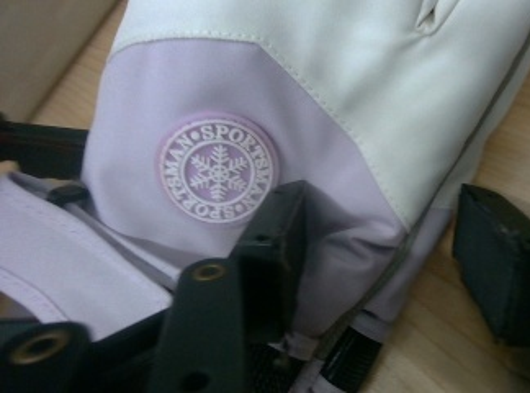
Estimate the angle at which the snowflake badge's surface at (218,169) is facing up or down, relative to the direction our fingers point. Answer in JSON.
{"direction": "up", "degrees": 2}
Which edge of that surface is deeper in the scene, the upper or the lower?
lower
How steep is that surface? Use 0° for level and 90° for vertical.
40°
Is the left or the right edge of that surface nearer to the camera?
right
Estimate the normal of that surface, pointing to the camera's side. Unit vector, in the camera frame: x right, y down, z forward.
x=-0.21, y=0.26, z=-0.94
